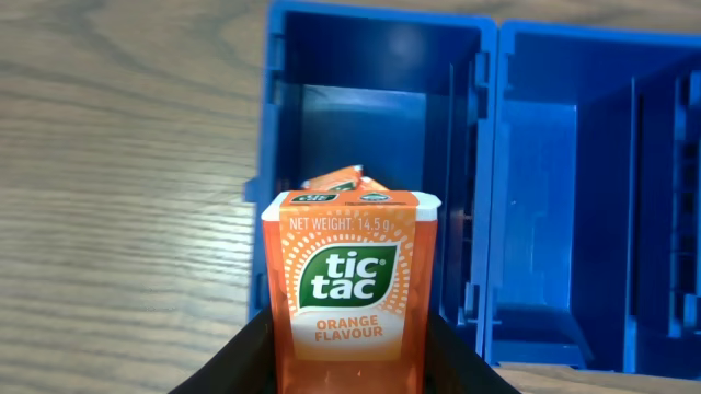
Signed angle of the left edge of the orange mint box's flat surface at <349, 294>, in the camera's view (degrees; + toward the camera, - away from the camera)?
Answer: -1
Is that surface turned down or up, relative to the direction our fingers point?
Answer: Up
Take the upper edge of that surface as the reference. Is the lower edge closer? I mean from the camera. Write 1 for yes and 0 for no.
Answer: 0
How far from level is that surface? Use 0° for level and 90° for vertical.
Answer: 13 deg
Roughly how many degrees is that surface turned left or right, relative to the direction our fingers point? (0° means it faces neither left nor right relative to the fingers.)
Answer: Right by 2 deg
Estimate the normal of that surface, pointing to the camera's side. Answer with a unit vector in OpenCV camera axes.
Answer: [-0.01, 0.16, -0.99]
